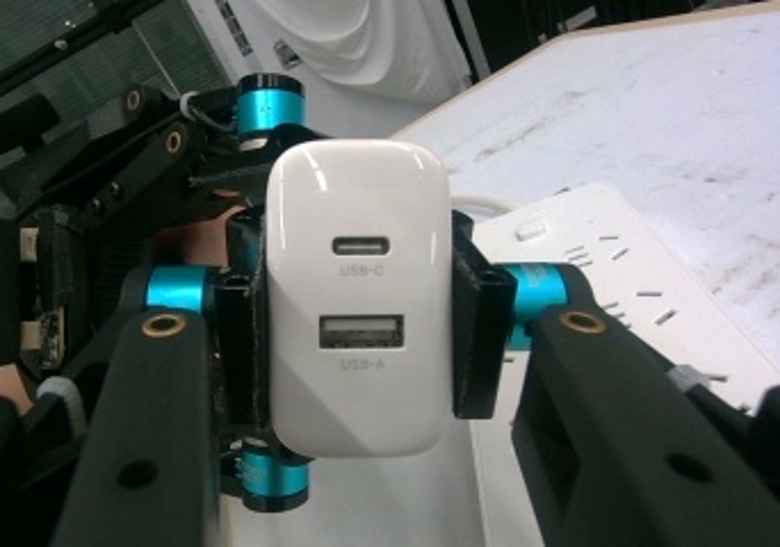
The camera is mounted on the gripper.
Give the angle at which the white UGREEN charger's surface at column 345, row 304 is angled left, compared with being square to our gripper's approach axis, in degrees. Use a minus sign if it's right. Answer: -1
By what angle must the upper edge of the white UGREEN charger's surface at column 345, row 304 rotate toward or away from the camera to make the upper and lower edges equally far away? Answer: Turn it 7 deg away from the camera.
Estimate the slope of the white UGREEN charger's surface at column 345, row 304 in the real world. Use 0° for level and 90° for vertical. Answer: 69 deg.
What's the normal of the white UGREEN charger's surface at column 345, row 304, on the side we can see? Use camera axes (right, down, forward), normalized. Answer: (0.19, 0.05, -0.98)
